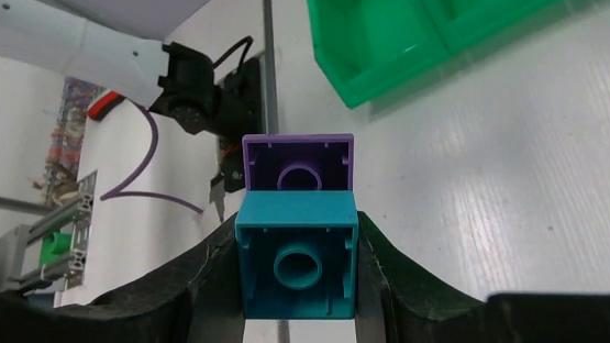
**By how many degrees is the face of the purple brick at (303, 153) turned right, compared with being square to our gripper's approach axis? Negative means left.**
-3

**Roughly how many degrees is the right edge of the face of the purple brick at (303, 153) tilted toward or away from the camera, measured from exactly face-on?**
6 deg toward the camera.

